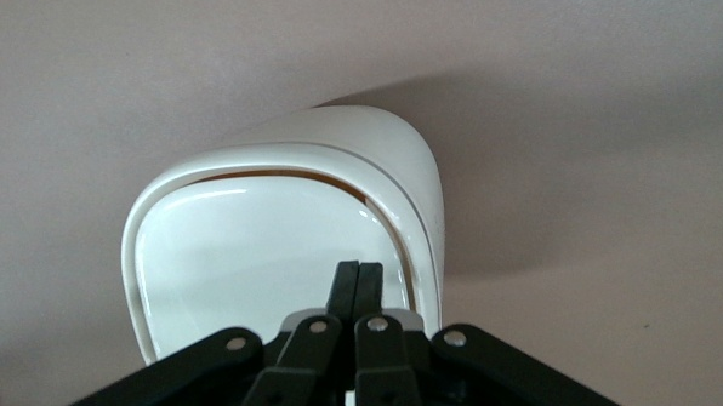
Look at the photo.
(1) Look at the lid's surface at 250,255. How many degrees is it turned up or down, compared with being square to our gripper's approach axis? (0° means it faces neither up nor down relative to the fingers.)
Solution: Down by 3 degrees
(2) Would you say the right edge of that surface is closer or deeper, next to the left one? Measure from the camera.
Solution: Closer
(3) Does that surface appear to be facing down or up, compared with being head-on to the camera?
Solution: Down
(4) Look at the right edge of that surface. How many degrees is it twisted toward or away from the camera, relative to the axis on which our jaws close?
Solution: Toward by 9 degrees
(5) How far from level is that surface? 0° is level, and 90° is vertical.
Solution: 1 degree
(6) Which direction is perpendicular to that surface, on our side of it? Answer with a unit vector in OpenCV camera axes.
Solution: [-0.22, 0.36, -0.91]
